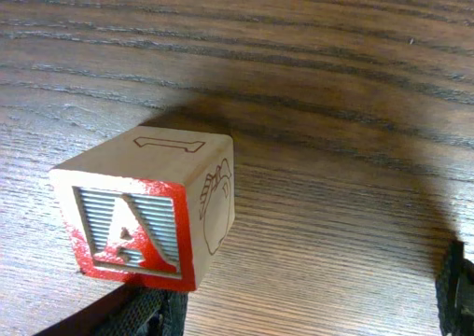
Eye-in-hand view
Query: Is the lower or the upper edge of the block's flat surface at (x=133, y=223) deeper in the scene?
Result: Lower
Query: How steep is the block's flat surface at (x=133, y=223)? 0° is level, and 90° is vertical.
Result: 6°
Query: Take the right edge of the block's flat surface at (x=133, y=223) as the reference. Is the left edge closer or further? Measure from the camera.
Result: Further
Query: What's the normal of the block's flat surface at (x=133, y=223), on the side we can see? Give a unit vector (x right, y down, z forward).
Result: x=-0.26, y=0.32, z=-0.91
